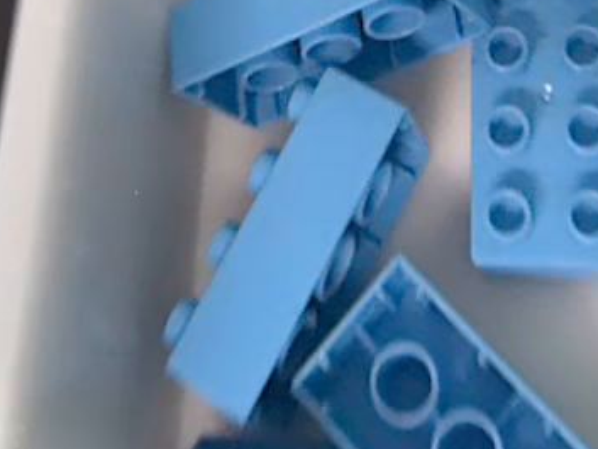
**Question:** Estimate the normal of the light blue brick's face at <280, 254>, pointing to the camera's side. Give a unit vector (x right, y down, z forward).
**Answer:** x=-0.25, y=-0.23, z=-0.94

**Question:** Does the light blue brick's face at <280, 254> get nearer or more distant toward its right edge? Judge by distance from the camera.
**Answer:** Nearer

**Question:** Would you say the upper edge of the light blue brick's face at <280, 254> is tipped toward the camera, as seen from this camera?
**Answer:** No

